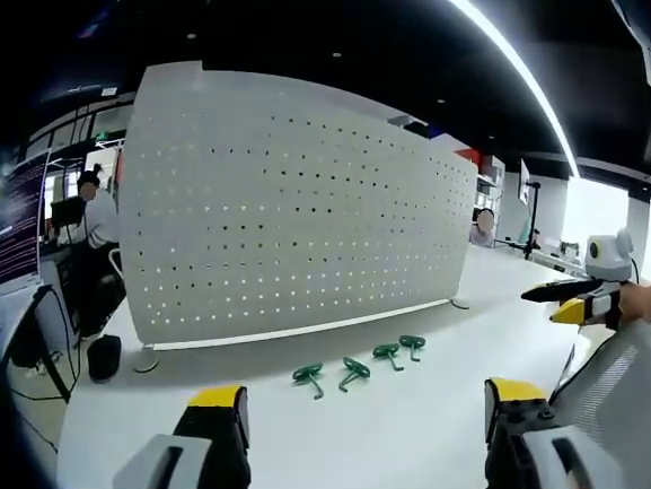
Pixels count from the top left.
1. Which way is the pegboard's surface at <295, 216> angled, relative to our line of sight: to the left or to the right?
Right
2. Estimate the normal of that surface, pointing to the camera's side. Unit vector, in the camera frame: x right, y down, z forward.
(0.40, 0.20, -0.89)
